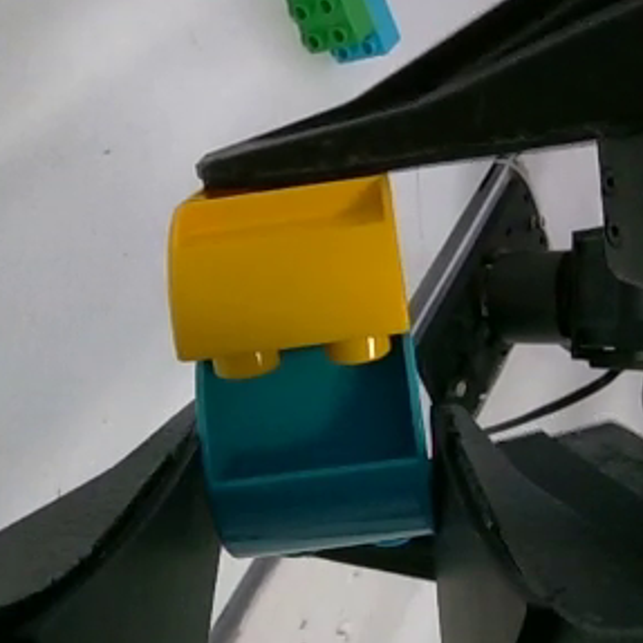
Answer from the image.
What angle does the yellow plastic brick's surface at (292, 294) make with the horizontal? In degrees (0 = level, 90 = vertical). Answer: 52 degrees.
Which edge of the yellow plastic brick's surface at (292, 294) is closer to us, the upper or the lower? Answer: Upper.
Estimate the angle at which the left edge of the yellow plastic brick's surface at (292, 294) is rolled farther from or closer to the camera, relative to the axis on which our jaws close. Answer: Closer by 4 degrees.
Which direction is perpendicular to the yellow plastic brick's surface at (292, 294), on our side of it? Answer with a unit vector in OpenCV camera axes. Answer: (0.01, 0.19, -0.98)
